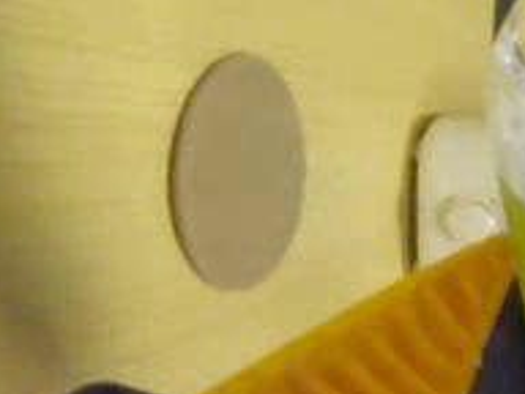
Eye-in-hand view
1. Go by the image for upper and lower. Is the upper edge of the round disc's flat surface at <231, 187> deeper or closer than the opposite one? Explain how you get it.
Normal (right, down, forward): [0.88, 0.12, -0.46]
Result: Closer
